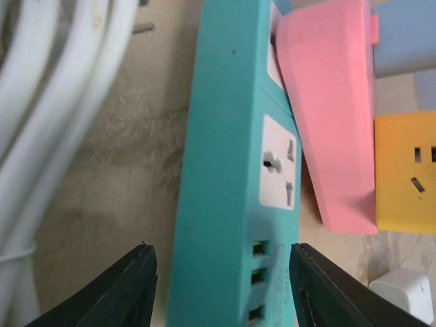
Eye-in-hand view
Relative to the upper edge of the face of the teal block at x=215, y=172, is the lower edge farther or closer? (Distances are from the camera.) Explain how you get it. Normal (right, down, forward): x=-0.51, y=-0.22, z=-0.83
Result: closer
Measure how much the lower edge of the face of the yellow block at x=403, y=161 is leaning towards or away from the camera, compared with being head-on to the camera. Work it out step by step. Normal (right, down, forward): x=-0.48, y=-0.20, z=-0.85
Result: towards the camera by 12°
